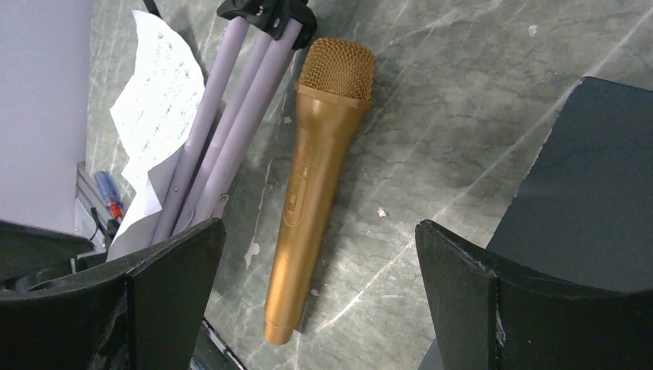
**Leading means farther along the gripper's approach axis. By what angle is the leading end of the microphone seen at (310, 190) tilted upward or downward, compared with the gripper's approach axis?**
63 degrees upward

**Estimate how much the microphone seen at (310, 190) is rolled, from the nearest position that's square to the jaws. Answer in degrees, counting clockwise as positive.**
15

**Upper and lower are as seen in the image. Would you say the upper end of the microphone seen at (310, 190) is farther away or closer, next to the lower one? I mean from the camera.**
closer

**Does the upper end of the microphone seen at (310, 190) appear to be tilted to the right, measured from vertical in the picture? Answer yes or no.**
yes

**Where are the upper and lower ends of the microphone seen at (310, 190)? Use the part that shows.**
(346, 41) and (274, 344)

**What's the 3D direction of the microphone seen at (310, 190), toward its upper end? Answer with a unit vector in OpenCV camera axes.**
x=0.23, y=-0.89, z=-0.39

